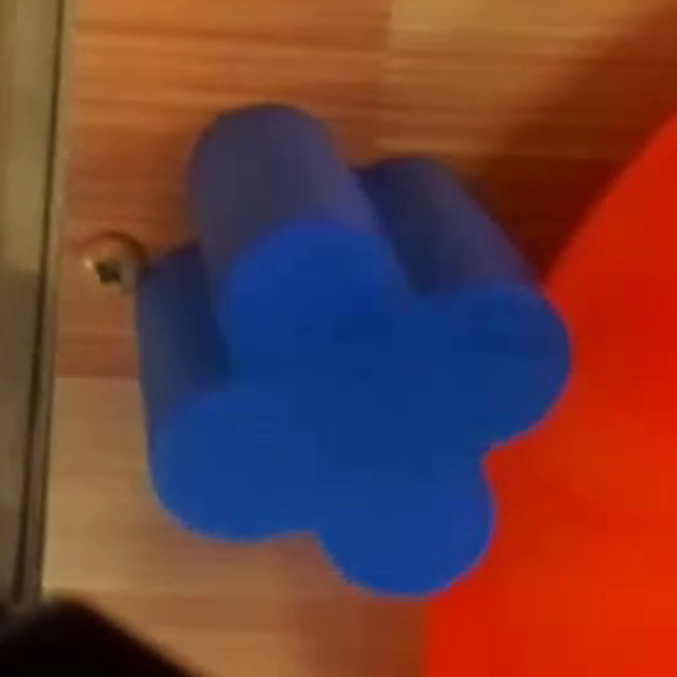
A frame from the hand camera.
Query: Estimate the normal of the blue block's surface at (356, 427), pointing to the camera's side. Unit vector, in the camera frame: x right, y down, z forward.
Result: [0.22, 0.49, -0.84]
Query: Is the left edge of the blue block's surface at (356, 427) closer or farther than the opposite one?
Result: closer
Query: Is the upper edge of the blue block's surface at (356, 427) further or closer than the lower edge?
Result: closer
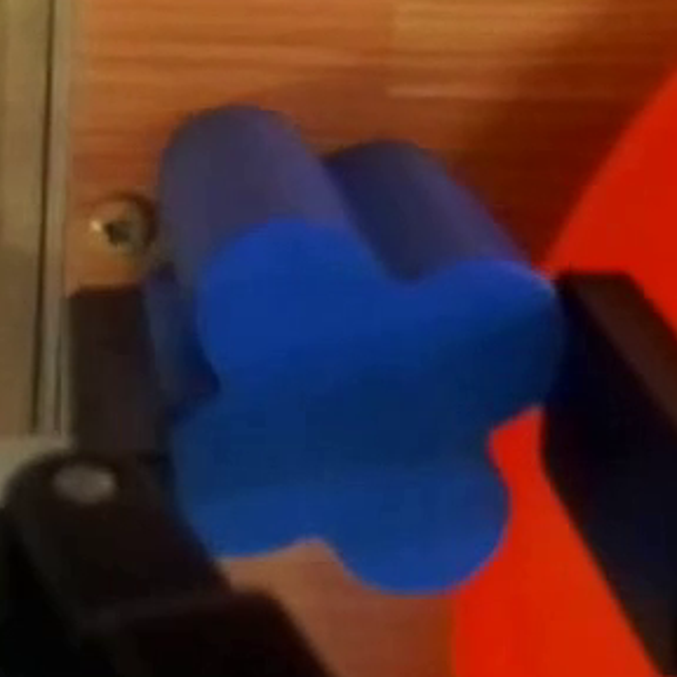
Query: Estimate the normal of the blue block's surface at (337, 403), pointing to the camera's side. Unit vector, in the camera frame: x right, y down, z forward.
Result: [0.18, 0.36, -0.92]
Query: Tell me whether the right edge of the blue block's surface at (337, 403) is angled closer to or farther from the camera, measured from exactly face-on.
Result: farther from the camera
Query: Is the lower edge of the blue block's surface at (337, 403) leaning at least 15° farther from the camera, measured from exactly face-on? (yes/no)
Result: yes
